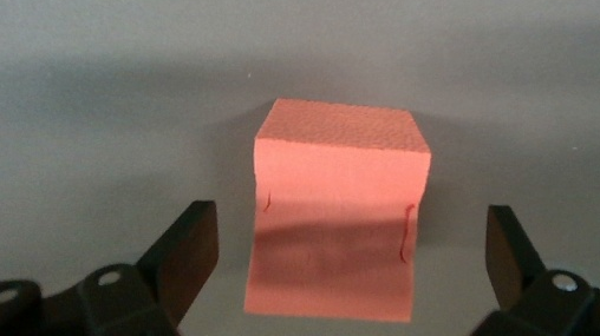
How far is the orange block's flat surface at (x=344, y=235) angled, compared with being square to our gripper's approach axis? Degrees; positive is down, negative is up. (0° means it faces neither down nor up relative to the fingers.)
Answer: 2
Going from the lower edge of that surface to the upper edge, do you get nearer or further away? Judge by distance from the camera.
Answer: nearer
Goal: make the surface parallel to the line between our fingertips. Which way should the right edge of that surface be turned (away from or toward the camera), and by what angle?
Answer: turn it 5 degrees toward the camera
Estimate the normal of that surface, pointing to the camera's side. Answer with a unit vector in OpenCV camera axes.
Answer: [-0.09, 0.35, -0.93]
